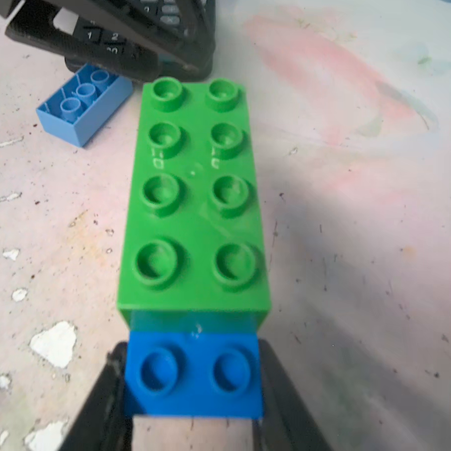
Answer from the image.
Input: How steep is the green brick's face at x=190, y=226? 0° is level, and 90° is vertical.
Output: 6 degrees.
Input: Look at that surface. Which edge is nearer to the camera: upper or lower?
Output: The lower edge.
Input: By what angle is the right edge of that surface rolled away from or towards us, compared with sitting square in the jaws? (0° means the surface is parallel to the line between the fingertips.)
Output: Towards us by 2 degrees.
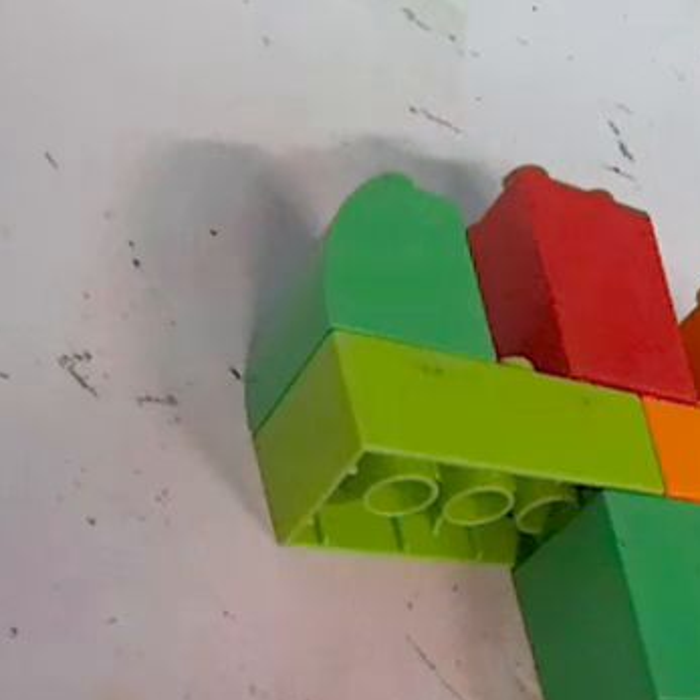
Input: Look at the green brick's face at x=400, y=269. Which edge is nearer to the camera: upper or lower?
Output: The lower edge.
